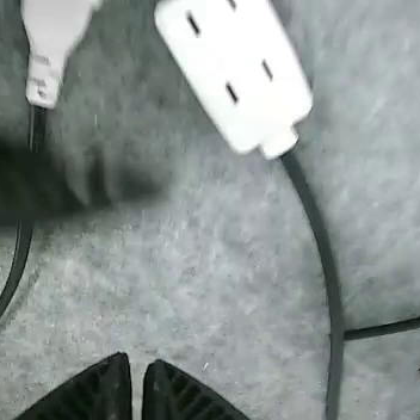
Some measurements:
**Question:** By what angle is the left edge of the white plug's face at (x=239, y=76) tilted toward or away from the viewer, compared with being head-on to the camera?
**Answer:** 6° toward the viewer

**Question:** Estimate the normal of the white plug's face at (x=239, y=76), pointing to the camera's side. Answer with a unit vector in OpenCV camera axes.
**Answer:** [0.05, 0.30, -0.95]

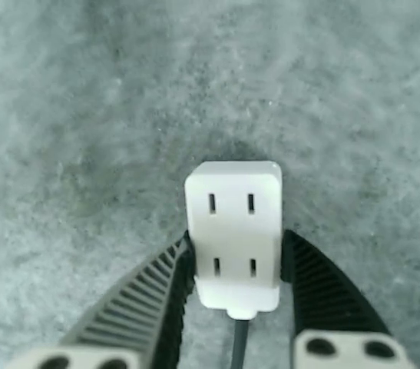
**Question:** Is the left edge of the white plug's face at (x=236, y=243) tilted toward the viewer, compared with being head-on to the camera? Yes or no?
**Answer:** No

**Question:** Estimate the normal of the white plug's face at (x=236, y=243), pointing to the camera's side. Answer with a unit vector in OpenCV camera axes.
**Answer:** [-0.23, 0.34, -0.91]

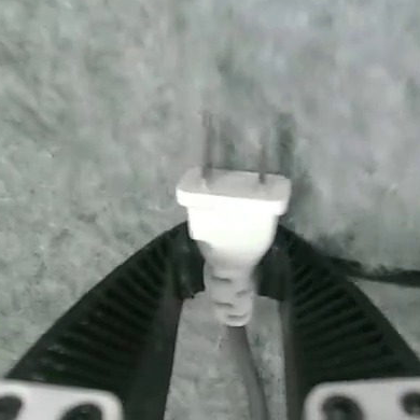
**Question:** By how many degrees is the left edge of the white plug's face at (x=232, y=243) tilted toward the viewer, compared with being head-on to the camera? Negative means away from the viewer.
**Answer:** -14

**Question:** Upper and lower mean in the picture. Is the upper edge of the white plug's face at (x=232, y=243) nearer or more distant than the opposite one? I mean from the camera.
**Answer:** Nearer

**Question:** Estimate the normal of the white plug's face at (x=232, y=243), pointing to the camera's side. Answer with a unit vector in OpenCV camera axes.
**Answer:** [-0.22, 0.59, -0.78]

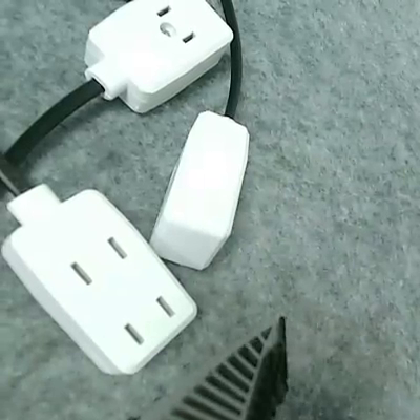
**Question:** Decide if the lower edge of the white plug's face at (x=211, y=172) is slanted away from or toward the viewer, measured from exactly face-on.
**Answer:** Toward the viewer

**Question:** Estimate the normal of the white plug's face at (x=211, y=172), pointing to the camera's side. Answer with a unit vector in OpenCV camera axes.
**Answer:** [0.26, -0.50, -0.82]

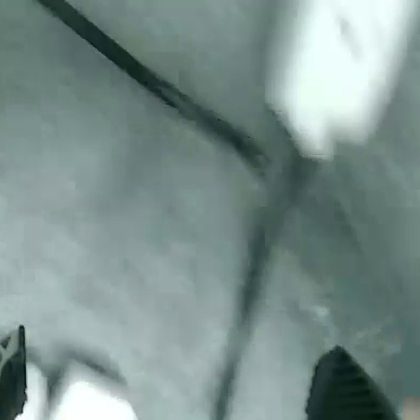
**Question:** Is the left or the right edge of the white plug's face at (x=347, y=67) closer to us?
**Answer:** The left edge

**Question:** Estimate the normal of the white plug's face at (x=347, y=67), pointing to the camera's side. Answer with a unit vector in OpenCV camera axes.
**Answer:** [0.20, 0.21, -0.96]

